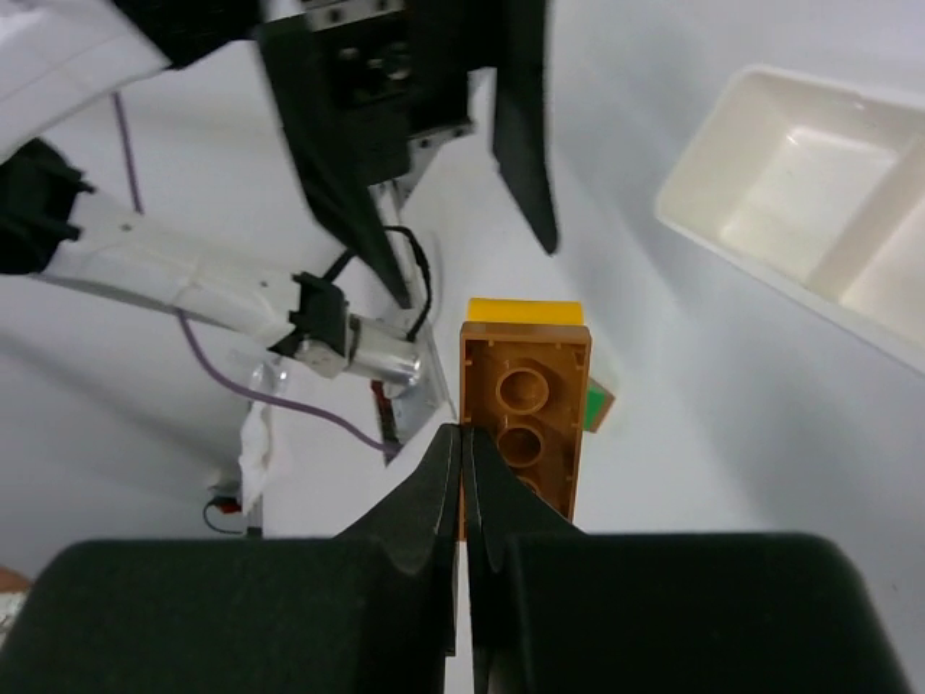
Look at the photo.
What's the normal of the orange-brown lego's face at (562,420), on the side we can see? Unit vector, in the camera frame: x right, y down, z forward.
x=-0.12, y=0.30, z=-0.95
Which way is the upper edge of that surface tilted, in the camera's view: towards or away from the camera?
Towards
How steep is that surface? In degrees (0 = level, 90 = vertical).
57 degrees
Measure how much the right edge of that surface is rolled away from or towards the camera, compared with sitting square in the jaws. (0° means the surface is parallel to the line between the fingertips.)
Towards by 6 degrees
